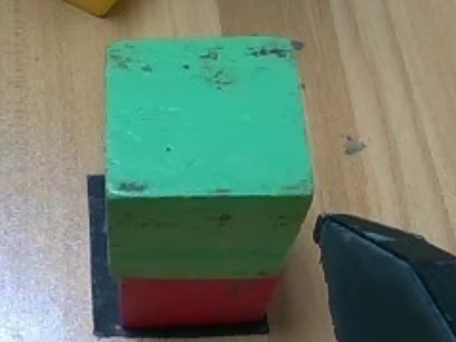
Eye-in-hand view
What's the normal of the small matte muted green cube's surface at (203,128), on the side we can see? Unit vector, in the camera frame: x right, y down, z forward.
(0.14, -0.52, -0.84)
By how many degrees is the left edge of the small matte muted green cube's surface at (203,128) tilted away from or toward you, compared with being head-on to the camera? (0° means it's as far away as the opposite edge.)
Toward by 7 degrees.
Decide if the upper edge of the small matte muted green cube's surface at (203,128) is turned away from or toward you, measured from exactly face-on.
Away.
